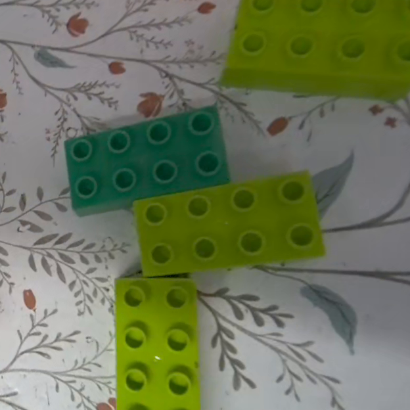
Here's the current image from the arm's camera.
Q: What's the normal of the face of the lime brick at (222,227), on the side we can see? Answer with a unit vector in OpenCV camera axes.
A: x=0.12, y=-0.16, z=-0.98
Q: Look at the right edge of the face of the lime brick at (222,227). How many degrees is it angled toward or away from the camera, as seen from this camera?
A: 9° away
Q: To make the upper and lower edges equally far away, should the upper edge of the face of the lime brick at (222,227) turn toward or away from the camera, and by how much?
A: Turn it 7° toward the camera
